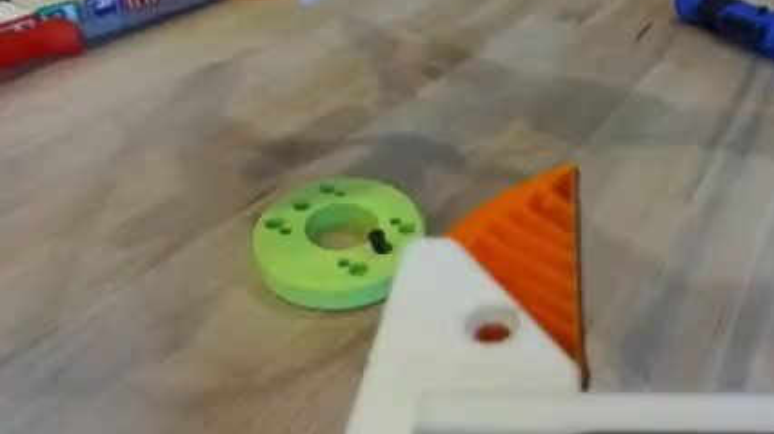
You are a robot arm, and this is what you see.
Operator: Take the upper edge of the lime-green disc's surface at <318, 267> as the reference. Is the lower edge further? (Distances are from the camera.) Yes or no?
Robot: no
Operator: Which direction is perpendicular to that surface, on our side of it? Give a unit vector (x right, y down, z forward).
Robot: [-0.02, -0.73, -0.68]
